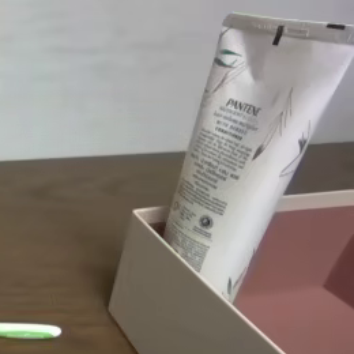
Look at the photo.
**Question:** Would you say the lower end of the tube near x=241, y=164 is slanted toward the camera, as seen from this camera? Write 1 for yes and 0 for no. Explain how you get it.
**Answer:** Ends: lower x=192, y=289; upper x=301, y=14
Axis, upper to lower (right, down, forward): (-0.24, 0.94, 0.24)
Result: 0

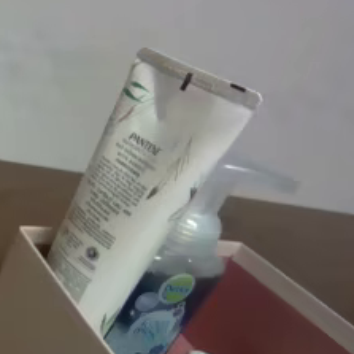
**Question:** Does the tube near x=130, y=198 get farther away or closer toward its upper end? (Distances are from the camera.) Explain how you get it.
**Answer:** Ends: upper x=205, y=67; lower x=63, y=314
Axis, lower to upper (right, down, forward): (0.45, -0.88, -0.14)
Result: closer

